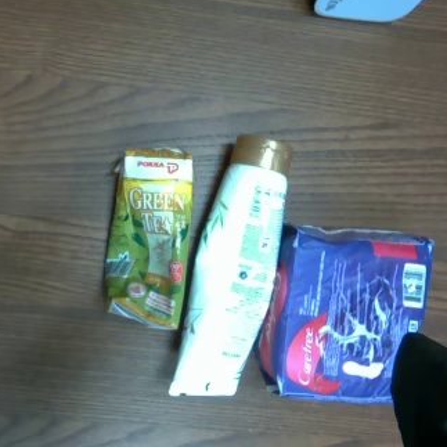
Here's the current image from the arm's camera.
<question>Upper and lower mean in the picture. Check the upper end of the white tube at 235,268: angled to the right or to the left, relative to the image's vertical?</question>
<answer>right</answer>
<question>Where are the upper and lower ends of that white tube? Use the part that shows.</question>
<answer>264,138 and 204,406</answer>
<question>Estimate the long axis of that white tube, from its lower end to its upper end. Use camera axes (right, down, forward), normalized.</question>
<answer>x=0.22, y=-0.97, z=0.06</answer>
